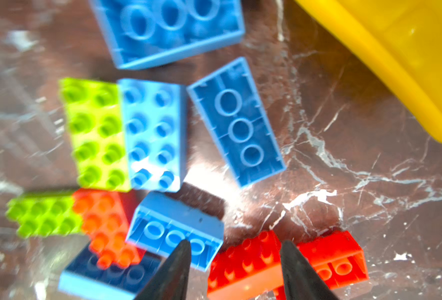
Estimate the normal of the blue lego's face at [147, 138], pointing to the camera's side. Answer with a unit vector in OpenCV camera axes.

(-0.06, 0.36, -0.93)

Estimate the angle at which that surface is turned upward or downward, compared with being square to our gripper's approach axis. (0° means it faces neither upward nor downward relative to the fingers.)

Upward by 5°.

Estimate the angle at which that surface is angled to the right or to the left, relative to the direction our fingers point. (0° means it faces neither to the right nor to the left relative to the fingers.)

To the right by 1°.

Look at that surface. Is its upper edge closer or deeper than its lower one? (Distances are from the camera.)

Closer.

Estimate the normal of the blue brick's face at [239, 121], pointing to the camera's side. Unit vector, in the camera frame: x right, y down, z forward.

(-0.08, 0.36, -0.93)

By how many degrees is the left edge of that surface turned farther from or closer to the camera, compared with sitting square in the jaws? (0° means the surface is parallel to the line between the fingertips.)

0°.

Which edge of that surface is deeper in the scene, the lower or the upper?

The lower edge.

